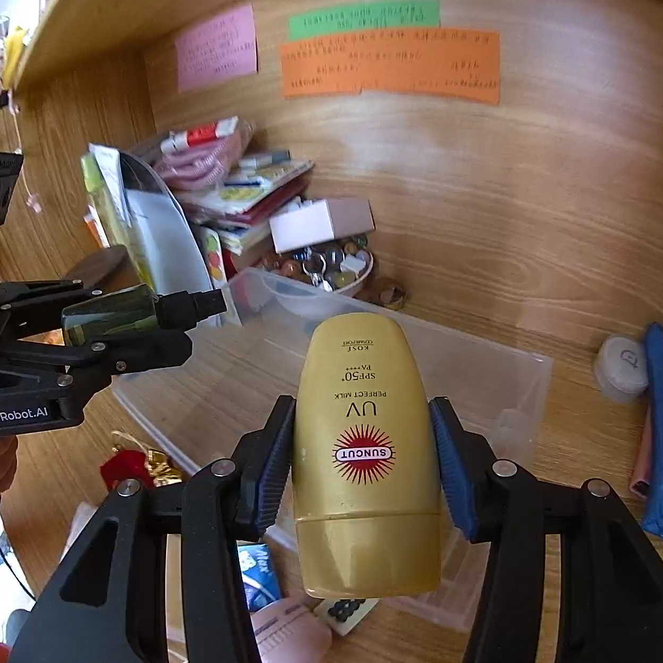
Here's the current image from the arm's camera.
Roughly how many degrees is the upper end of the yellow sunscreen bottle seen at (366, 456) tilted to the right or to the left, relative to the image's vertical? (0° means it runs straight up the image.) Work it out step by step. Ends: upper (359, 313); lower (372, 597)
Result: 3 deg to the left
